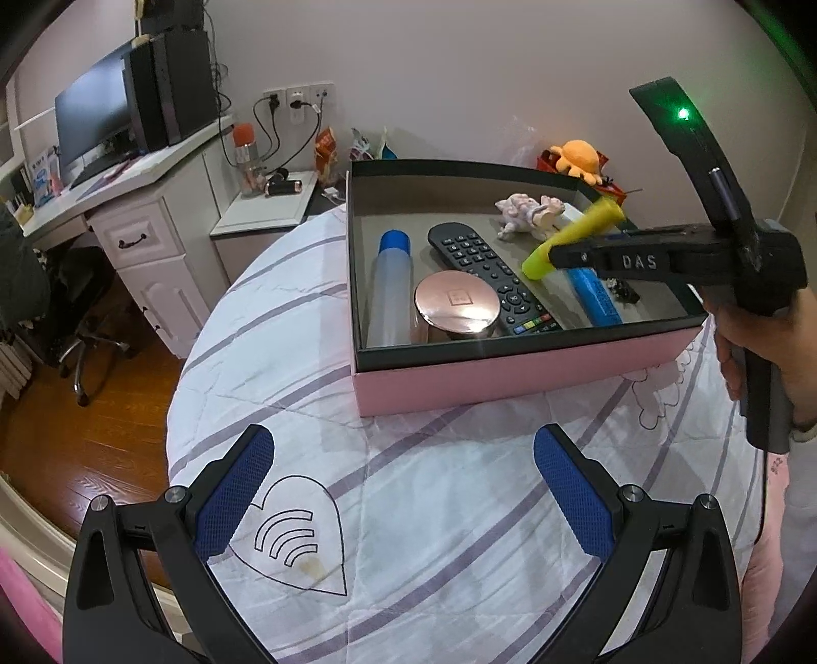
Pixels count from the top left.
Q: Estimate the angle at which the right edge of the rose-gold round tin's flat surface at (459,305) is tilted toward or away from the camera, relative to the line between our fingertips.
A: 2° away from the camera
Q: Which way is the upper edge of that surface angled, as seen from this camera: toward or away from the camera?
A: away from the camera
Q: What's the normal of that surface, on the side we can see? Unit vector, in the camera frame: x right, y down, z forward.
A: [0.06, -0.61, -0.79]
